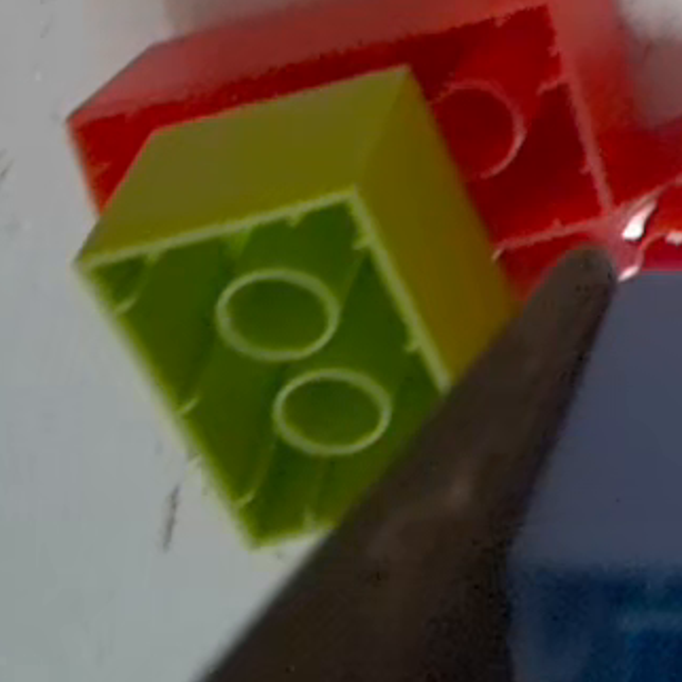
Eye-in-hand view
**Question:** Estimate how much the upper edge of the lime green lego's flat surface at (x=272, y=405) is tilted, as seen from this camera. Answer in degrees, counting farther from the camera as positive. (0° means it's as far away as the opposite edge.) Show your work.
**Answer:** Normal (right, down, forward): [-0.21, 0.70, -0.68]
Result: -48

